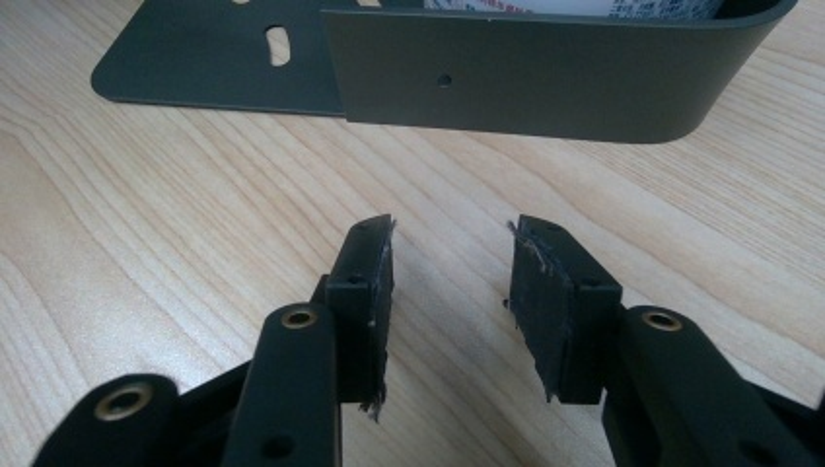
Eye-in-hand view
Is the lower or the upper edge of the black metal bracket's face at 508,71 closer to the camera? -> Upper
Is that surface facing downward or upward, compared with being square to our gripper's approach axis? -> Down
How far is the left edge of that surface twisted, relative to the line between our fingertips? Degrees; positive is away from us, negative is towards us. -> 7
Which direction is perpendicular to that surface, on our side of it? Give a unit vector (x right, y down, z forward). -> x=-0.12, y=0.87, z=-0.48
